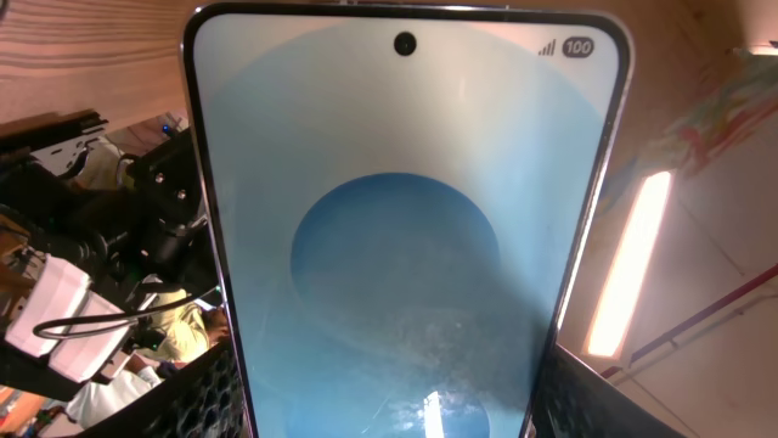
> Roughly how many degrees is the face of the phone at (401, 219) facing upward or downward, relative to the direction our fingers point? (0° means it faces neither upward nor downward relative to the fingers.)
3° up
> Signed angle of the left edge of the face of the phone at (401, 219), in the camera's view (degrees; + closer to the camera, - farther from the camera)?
0
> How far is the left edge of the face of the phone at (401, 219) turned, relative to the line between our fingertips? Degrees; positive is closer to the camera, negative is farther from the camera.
-2
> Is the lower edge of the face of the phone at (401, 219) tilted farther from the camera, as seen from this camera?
yes
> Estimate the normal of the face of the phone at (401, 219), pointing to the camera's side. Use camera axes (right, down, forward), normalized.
x=-0.03, y=0.39, z=-0.92
